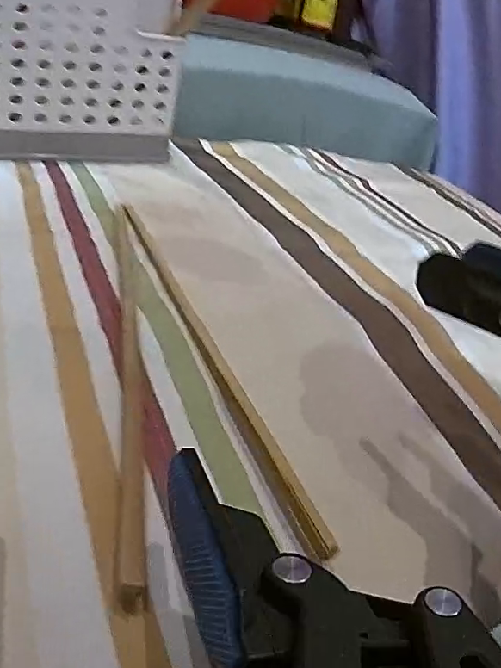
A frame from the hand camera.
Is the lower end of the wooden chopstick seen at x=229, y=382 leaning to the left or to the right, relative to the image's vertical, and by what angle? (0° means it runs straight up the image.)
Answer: 30° right
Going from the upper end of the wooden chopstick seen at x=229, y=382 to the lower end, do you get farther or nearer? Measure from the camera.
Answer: nearer
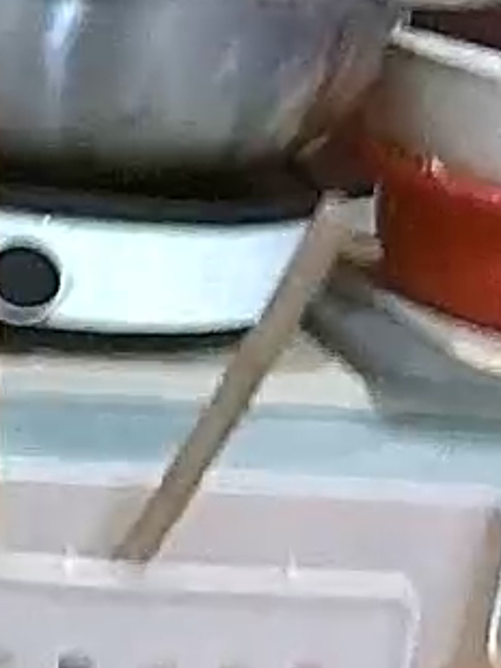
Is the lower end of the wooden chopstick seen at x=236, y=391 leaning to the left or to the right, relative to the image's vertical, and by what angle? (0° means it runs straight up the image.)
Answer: 31° left
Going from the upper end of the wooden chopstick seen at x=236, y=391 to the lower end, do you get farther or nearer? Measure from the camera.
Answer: farther
